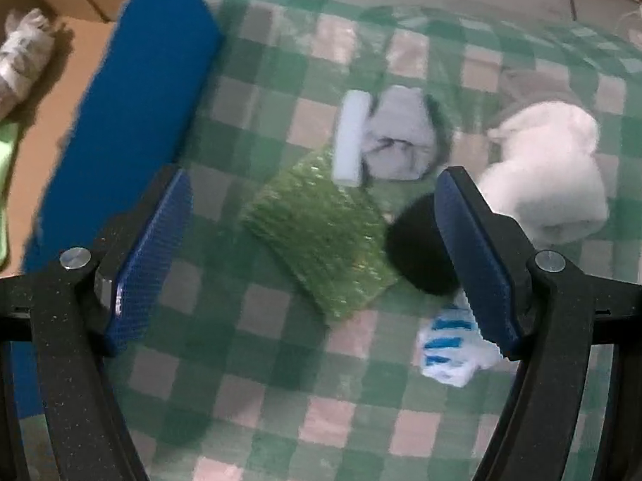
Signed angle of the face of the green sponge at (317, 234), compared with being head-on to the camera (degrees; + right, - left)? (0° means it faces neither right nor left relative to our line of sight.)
0
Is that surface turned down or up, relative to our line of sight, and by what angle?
up by 4°
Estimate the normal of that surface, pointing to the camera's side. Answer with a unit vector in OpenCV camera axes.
(0.01, -0.05, -1.00)
